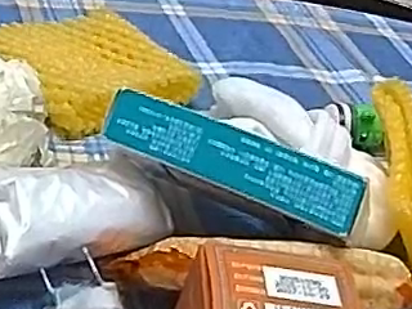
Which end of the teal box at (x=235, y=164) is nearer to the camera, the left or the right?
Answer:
Right
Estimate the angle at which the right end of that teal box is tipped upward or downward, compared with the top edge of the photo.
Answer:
Down by 23°
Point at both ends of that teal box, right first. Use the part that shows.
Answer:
(x=359, y=219) and (x=108, y=113)
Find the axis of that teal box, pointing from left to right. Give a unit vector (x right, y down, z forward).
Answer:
(0.88, 0.35, -0.31)
